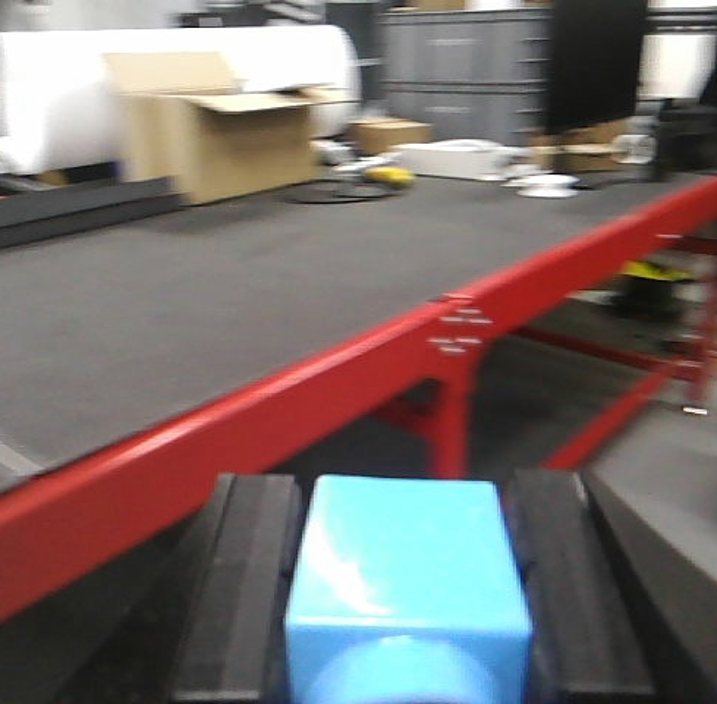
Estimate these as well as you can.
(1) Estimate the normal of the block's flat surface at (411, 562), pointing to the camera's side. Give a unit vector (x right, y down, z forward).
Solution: (0.07, -0.91, -0.41)
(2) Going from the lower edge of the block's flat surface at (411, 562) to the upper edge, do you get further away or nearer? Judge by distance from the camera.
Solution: further away
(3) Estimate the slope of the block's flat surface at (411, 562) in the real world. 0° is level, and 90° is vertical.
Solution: 7 degrees
